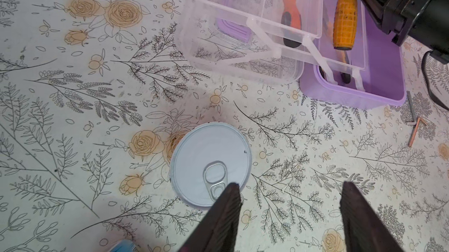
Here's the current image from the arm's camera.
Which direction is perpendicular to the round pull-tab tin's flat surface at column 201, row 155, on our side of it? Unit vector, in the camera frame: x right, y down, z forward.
[0.08, -0.13, -0.99]

